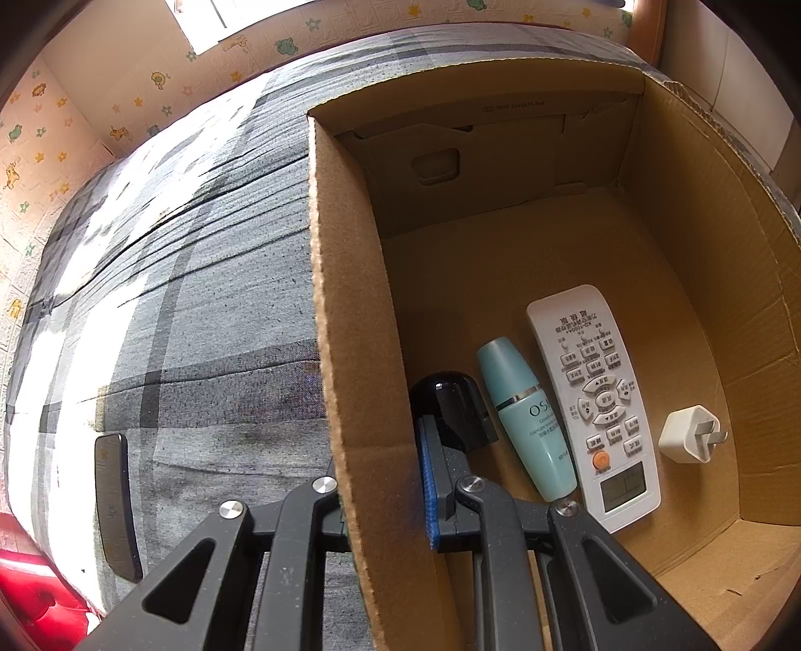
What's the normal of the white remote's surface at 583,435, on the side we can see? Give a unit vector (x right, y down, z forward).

[-0.20, -0.28, -0.94]

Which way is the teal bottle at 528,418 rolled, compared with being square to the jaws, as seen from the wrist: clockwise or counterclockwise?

CCW

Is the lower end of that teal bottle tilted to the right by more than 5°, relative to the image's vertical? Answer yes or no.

yes

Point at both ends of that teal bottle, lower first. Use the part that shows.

562,497 and 490,341

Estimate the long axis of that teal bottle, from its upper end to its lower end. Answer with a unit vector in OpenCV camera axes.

[0.36, 0.83, -0.43]

